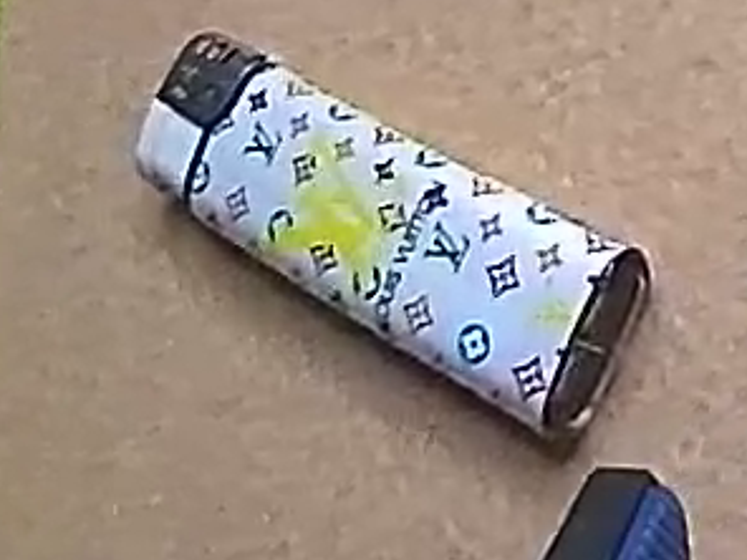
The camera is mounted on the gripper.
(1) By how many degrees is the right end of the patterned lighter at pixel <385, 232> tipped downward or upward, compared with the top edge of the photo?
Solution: down by 32 deg
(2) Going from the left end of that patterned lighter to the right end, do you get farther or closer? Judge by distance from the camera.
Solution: closer
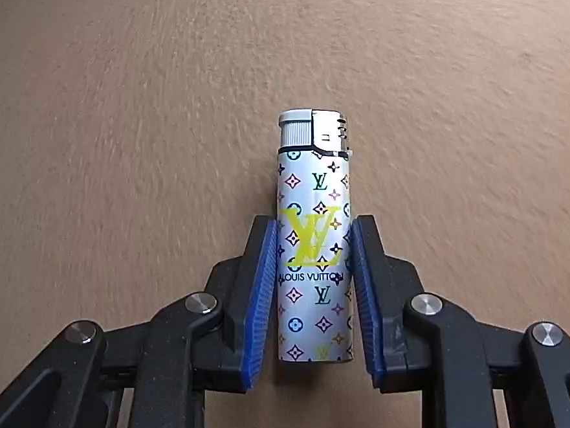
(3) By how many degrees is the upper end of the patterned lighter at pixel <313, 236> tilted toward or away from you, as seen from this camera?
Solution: away by 5 deg
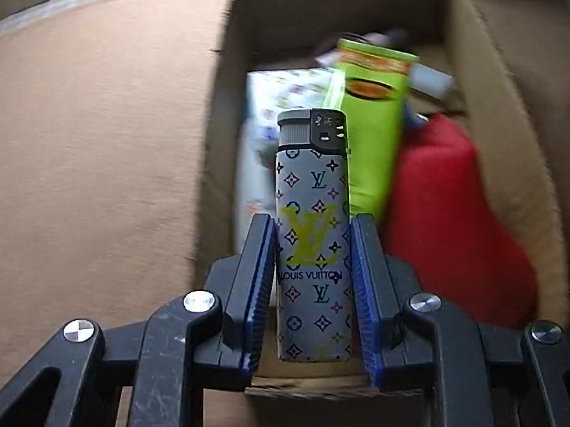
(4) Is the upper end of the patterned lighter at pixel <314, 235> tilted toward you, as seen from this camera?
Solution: no
